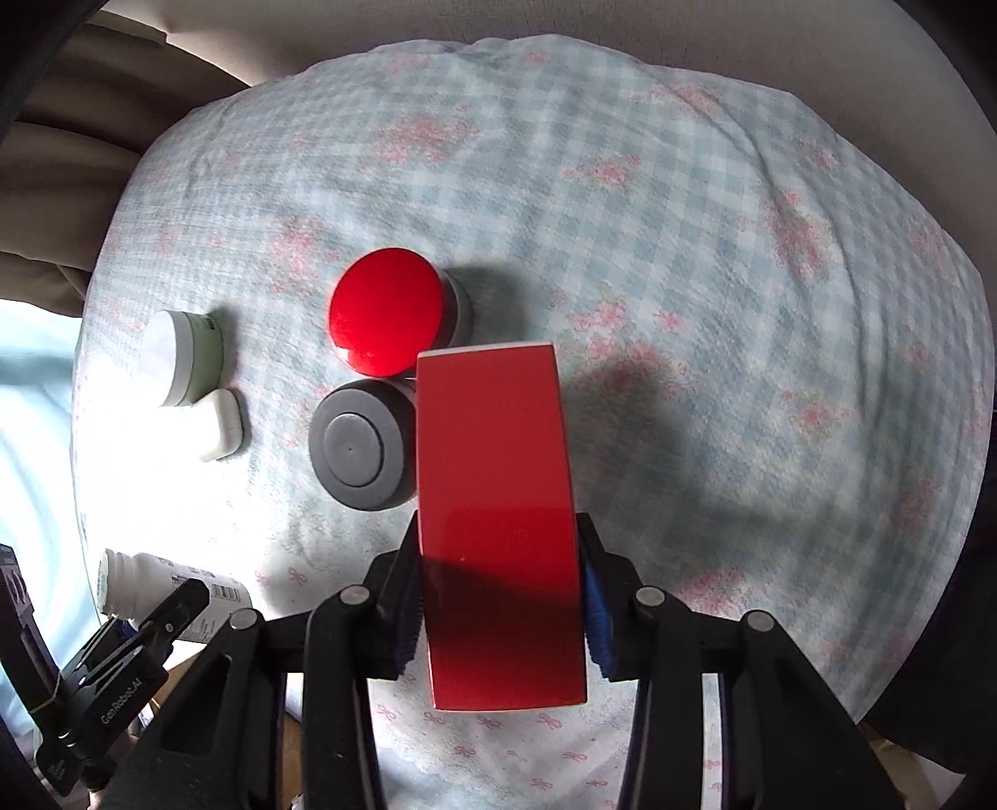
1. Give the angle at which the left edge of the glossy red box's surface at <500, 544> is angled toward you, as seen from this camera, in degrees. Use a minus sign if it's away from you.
-3
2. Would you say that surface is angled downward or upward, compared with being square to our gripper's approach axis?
Up
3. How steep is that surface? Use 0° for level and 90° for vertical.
22 degrees
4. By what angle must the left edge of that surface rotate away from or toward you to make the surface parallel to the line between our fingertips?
Turn it 3 degrees toward me
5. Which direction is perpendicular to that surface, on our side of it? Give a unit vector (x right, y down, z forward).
(-0.06, -0.29, -0.96)
